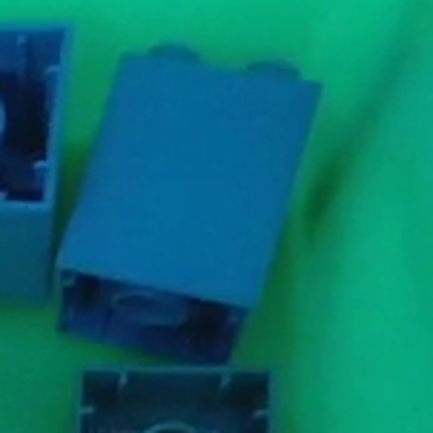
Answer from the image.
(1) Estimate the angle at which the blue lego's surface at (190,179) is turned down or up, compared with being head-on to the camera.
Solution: 25° up
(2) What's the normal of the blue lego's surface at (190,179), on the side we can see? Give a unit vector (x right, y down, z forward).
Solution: [0.11, -0.40, -0.91]
